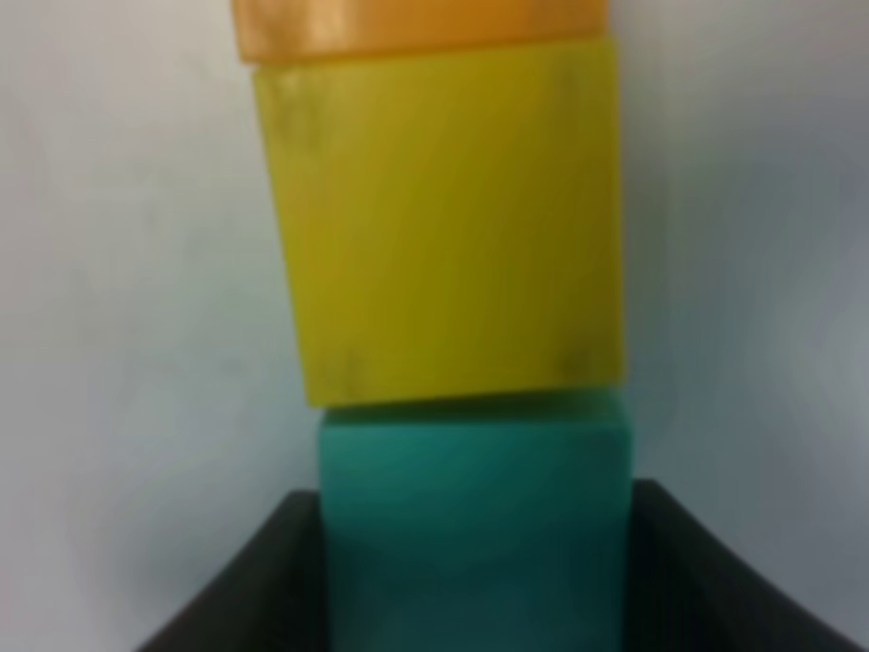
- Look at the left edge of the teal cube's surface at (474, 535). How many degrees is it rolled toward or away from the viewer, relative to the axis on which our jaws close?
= 2 degrees away
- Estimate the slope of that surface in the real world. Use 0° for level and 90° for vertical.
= 4 degrees
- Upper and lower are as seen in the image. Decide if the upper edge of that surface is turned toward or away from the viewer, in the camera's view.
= Toward
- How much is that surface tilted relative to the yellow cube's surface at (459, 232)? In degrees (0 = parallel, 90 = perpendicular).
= 2 degrees
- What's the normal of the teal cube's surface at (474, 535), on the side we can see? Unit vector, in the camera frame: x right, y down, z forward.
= x=-0.02, y=0.22, z=-0.97
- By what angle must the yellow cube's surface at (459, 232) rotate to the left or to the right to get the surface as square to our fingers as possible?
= 0 degrees
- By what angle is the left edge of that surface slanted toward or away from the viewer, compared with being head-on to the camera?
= 2 degrees toward
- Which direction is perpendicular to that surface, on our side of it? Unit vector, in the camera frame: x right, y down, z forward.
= x=0.01, y=0.24, z=-0.97
